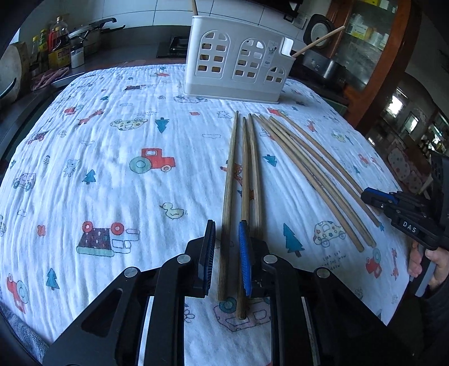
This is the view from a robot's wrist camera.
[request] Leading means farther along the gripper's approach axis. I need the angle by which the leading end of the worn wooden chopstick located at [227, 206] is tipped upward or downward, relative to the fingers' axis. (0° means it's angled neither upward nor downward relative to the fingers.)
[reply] 36 degrees up
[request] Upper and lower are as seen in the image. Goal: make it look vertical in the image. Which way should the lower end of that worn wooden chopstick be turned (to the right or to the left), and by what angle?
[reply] turn it 4 degrees right
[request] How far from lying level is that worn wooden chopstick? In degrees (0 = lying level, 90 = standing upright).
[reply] 2 degrees
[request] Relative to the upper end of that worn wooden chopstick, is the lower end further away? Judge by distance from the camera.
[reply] no
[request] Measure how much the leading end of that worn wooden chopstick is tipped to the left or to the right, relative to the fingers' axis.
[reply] 5 degrees right
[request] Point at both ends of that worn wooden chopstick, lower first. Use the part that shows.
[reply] [220, 300] and [234, 110]
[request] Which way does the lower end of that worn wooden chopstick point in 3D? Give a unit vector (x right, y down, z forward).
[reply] x=-0.08, y=0.79, z=-0.61
